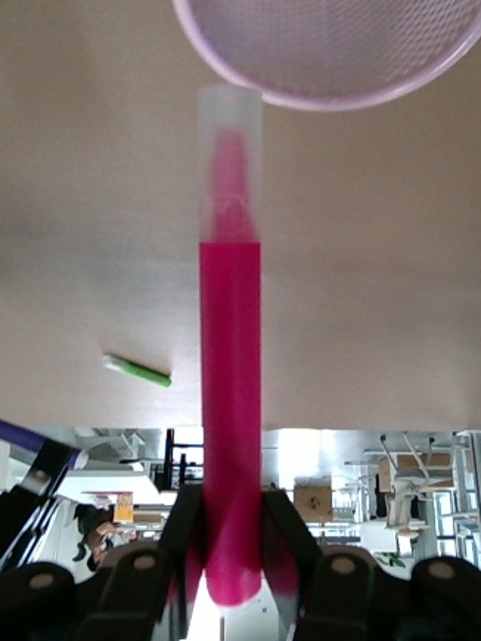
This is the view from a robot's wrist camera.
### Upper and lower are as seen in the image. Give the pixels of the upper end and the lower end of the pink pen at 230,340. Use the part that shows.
231,85 and 230,606

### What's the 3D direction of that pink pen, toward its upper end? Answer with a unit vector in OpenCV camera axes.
x=0.00, y=-1.00, z=-0.07

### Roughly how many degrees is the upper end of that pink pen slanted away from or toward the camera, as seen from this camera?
toward the camera by 8 degrees

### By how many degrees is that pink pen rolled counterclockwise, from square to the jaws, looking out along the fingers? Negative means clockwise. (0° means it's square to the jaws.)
-1

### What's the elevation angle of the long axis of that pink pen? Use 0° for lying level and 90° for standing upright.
64 degrees

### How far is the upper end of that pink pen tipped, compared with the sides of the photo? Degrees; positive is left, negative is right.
0

